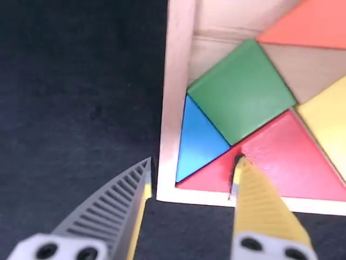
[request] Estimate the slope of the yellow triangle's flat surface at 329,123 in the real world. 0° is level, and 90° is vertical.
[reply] 1 degree
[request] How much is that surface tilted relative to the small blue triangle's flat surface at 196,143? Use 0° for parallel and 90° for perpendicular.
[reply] 1 degree
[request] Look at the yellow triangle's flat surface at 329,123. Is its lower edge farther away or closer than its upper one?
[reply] Farther away
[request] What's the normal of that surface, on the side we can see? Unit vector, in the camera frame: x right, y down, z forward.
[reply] (-0.01, 0.42, -0.91)
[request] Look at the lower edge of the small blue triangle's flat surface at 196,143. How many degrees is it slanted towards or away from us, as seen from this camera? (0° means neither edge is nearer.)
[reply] 28 degrees away
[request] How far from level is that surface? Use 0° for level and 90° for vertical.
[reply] 1 degree
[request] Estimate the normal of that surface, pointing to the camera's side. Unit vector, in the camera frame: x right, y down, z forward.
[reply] (-0.03, 0.43, -0.90)
